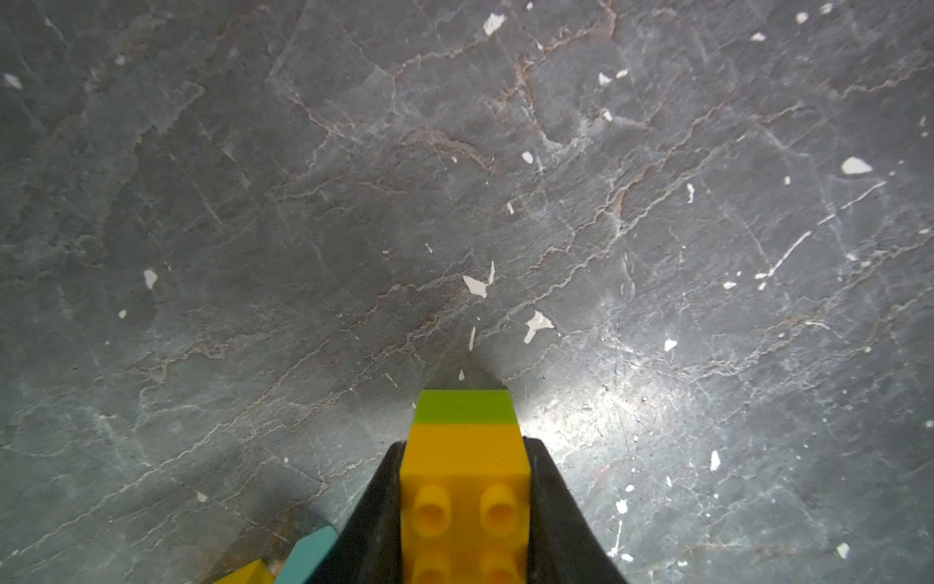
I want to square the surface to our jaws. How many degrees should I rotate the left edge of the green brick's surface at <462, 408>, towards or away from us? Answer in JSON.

{"turn": "none", "degrees": 0}

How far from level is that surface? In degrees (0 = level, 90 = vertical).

90°

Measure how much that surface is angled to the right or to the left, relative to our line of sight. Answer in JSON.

{"direction": "none", "degrees": 0}

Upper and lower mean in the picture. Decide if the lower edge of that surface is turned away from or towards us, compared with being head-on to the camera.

Towards

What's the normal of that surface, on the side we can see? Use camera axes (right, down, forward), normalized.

(0.00, -0.98, -0.19)

